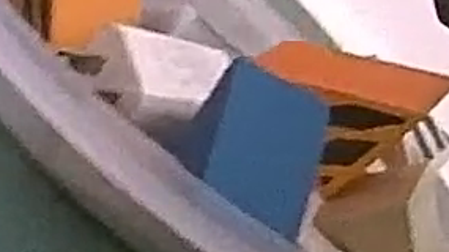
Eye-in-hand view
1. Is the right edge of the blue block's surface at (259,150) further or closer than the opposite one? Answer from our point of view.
further
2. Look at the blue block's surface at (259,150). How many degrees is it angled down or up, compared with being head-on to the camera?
1° up
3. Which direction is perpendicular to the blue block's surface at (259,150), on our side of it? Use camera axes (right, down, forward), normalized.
(0.52, -0.04, -0.85)
